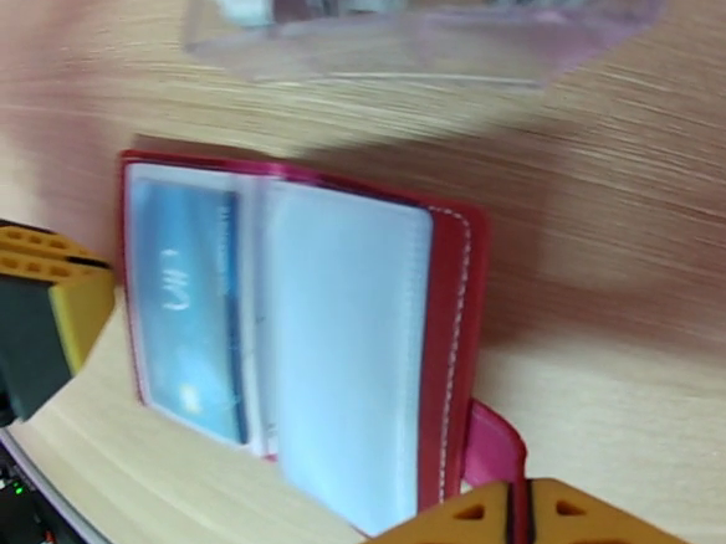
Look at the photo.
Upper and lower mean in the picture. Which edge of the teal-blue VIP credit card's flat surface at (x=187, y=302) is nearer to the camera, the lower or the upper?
the upper edge

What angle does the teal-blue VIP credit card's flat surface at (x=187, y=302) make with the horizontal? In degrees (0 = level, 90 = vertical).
1 degree

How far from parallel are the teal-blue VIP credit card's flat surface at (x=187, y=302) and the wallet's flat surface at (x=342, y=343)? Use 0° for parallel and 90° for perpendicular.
15 degrees

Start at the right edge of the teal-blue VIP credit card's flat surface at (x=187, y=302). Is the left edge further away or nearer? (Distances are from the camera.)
further away

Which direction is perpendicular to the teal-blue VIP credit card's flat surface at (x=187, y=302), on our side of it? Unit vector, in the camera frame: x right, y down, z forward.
x=-0.45, y=0.20, z=-0.87

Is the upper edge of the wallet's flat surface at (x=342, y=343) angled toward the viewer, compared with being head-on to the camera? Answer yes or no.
yes

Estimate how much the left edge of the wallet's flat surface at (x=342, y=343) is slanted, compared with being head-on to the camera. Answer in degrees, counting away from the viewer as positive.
46

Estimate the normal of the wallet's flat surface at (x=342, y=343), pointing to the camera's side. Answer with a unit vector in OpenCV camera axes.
x=-0.67, y=0.13, z=-0.73

